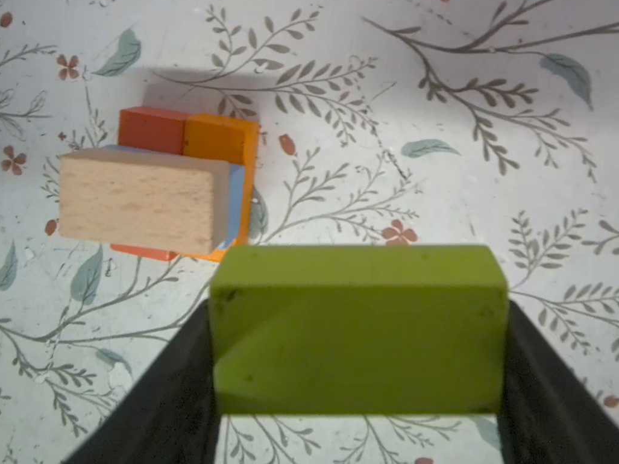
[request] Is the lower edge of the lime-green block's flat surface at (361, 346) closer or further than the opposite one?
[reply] Further.
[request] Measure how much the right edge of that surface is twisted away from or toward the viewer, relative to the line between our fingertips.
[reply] Toward the viewer by 2°.
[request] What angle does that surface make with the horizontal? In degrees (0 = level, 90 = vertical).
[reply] 8°.
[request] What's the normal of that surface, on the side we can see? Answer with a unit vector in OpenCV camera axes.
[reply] (-0.13, 0.46, -0.88)
